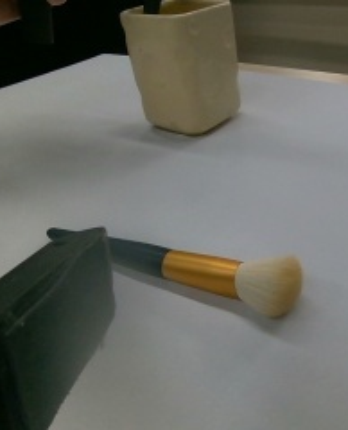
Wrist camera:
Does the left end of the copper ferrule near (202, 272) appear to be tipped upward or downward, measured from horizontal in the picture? up
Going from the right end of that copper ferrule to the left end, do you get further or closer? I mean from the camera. further
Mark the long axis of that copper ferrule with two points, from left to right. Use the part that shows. (162, 262) and (242, 281)
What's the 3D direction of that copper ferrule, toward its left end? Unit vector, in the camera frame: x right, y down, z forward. [-0.81, -0.15, 0.57]
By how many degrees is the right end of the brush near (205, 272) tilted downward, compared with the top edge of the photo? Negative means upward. 13
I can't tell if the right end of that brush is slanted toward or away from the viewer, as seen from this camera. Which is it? toward
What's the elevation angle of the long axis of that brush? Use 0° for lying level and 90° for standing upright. 7 degrees
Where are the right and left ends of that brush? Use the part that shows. (299, 294) and (105, 248)
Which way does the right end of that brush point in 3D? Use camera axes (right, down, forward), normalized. [0.75, 0.12, -0.65]
